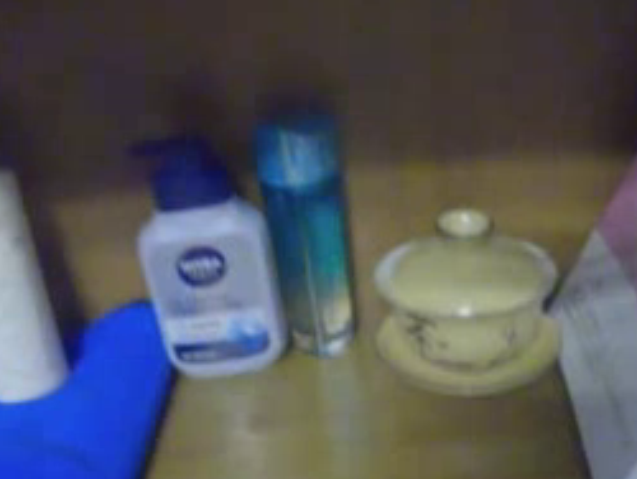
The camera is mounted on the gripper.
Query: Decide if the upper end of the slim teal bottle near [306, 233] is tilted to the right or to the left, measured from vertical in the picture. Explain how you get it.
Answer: Ends: upper [287, 110]; lower [326, 356]
Result: left
